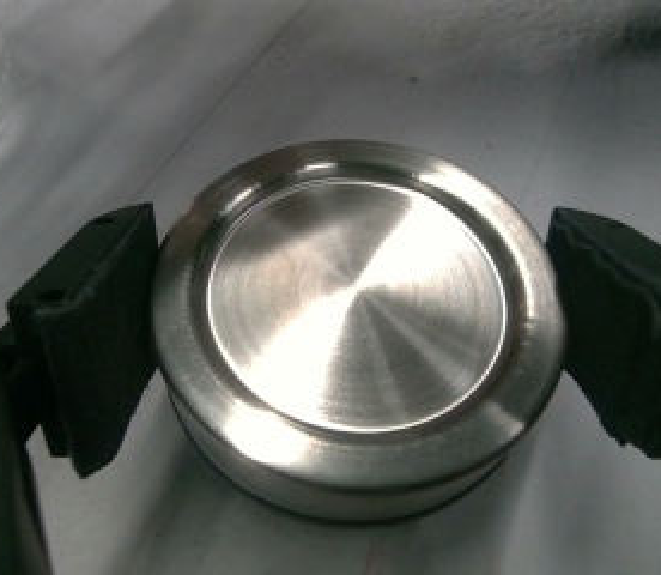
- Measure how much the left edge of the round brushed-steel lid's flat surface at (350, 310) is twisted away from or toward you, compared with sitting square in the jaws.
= toward by 1°
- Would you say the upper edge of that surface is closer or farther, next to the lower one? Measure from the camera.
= farther
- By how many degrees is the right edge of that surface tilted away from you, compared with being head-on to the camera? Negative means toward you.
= 5
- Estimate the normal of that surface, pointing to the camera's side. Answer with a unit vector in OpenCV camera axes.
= x=0.04, y=-0.52, z=-0.86
